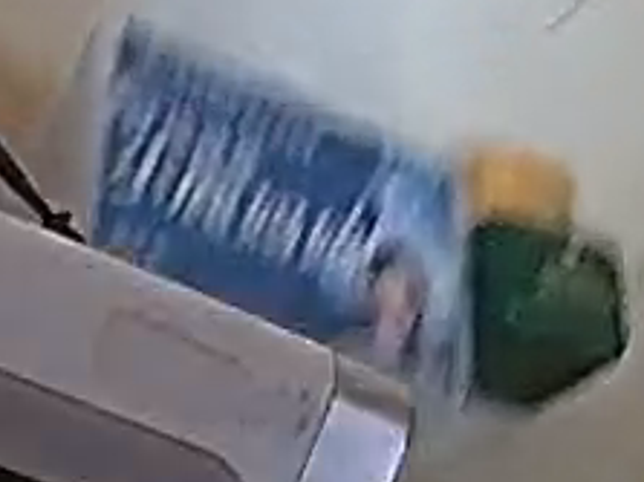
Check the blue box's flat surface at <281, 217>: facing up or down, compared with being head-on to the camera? Up.
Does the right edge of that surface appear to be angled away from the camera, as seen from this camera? Yes.
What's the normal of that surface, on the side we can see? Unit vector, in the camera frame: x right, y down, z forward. [0.56, -0.42, -0.71]
